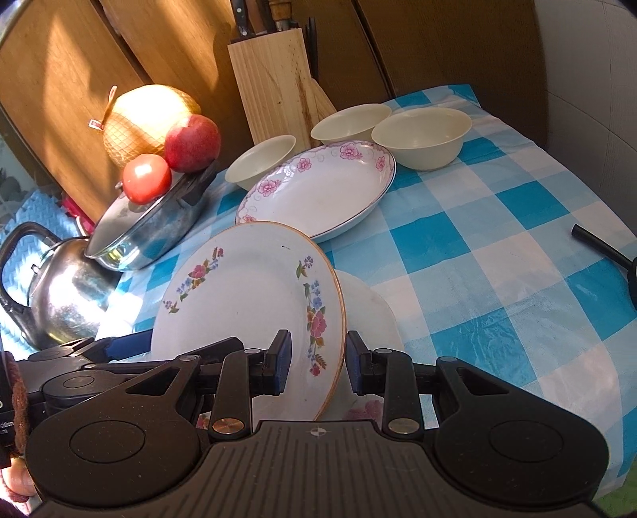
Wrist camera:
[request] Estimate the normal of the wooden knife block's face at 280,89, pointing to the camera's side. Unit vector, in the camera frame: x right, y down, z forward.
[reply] (0.06, 0.68, -0.73)
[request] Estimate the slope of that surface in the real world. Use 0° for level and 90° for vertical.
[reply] 89 degrees
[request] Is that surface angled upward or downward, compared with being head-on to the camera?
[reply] down
